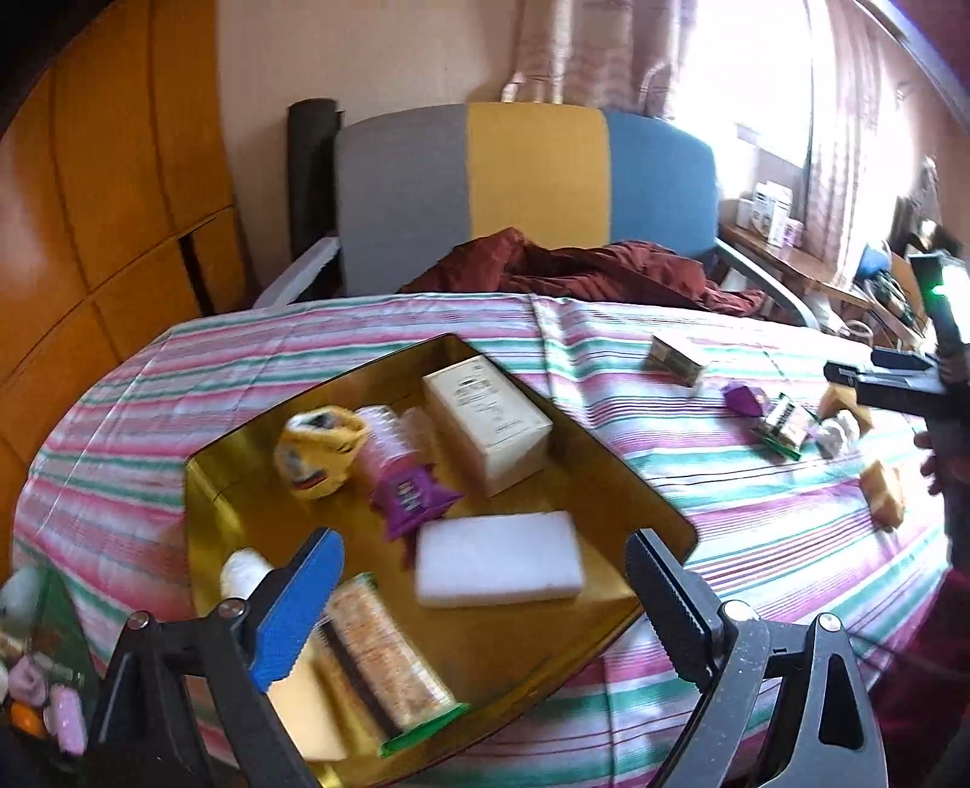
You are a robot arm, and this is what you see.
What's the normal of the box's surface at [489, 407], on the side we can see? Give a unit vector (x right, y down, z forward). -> x=-0.03, y=-0.75, z=-0.66
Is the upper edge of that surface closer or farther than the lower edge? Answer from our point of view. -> Farther
